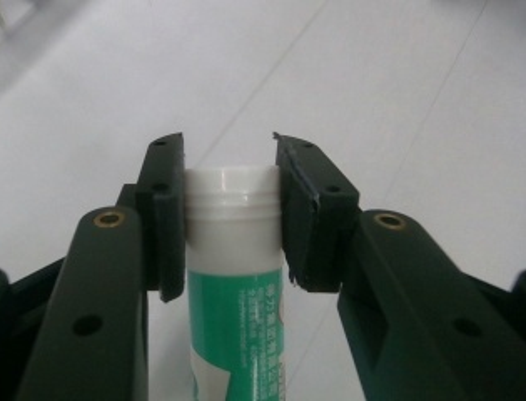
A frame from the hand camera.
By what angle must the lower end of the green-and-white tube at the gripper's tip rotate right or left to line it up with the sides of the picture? Turn it 3 degrees left
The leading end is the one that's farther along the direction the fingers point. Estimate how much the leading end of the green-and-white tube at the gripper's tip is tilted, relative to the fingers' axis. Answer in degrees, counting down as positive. -75
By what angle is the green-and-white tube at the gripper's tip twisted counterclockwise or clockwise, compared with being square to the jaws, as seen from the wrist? 3 degrees counterclockwise
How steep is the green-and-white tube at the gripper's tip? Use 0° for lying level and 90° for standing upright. 21 degrees
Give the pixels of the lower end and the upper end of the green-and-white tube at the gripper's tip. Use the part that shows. column 242, row 400 and column 229, row 167
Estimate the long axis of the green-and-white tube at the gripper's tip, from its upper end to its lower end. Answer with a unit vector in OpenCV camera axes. [0.05, 1.00, 0.05]
